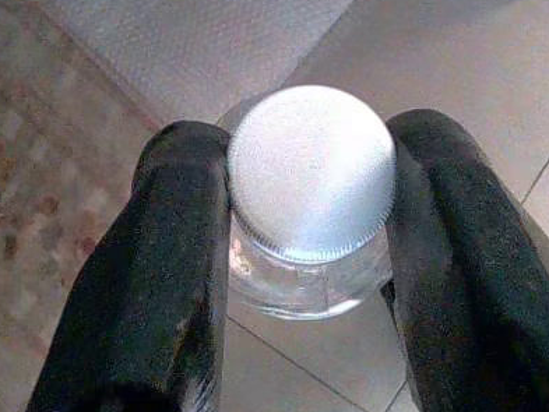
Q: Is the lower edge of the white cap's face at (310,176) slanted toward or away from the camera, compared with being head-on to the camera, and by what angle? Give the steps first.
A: Normal (right, down, forward): x=-0.11, y=0.09, z=-0.99
Result: 2° away
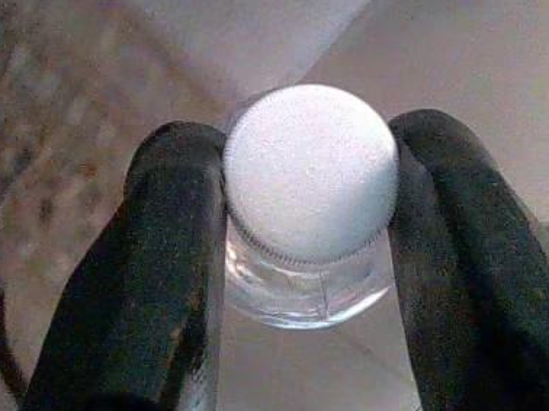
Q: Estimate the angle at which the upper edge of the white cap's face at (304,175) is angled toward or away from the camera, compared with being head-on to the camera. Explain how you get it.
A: Normal (right, down, forward): x=-0.15, y=0.24, z=-0.96
Result: 11° toward
